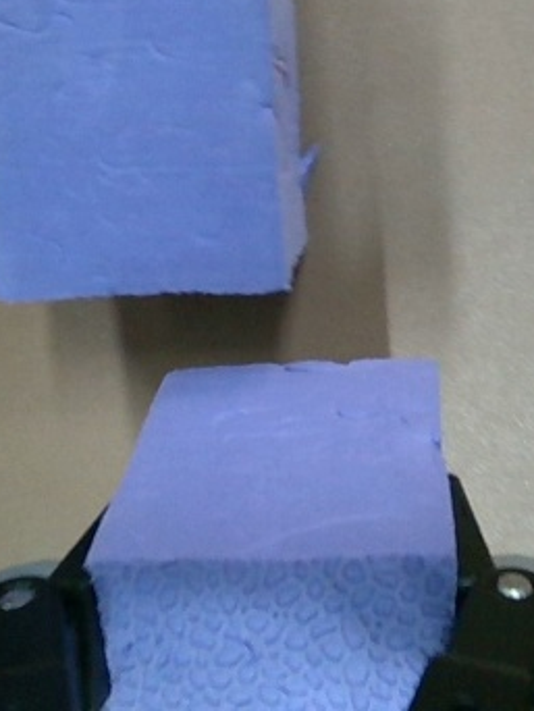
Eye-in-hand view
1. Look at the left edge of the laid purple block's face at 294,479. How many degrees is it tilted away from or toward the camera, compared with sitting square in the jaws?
2 degrees away
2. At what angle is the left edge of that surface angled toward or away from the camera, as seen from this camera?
8 degrees away
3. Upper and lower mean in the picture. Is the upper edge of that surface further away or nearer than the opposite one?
further away
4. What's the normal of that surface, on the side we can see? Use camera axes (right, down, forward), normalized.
x=-0.09, y=-0.88, z=-0.46
